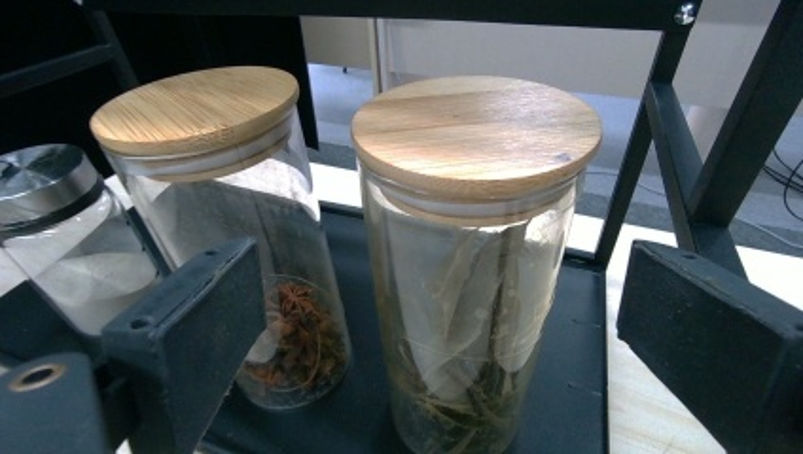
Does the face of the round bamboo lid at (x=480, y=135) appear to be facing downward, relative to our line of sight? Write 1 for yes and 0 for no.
0

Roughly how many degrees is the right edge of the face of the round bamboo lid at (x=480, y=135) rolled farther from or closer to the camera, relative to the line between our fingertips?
3° closer

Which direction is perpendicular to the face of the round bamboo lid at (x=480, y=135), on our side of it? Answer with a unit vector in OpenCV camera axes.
x=-0.05, y=-0.78, z=-0.62

